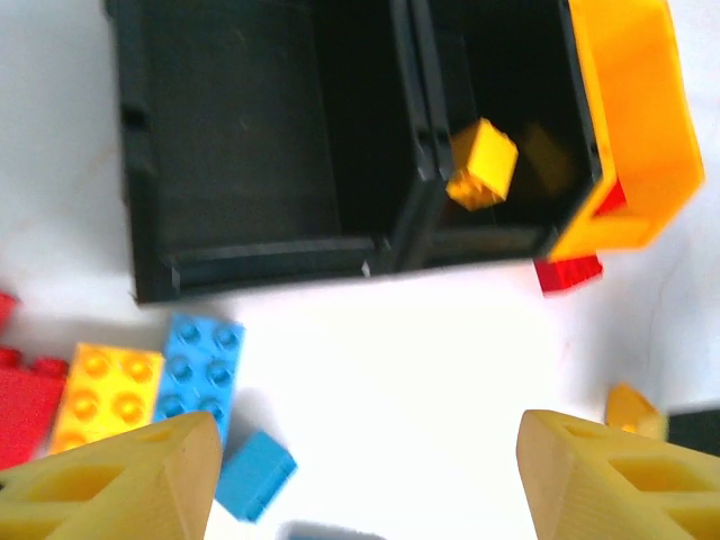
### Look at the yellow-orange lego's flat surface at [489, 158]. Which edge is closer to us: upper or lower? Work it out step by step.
Normal (right, down, forward): x=0.42, y=-0.12, z=-0.90
Result: The lower edge

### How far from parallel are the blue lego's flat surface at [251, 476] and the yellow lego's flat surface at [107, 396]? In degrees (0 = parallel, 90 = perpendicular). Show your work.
Normal (right, down, forward): x=0.07, y=-0.49, z=-0.87
Other normal: x=0.48, y=-0.15, z=-0.86
Result: 31 degrees

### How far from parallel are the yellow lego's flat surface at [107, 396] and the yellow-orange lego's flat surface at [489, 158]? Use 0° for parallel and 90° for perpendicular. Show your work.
Normal (right, down, forward): x=0.48, y=-0.15, z=-0.86
Other normal: x=0.42, y=-0.12, z=-0.90
Result: 4 degrees

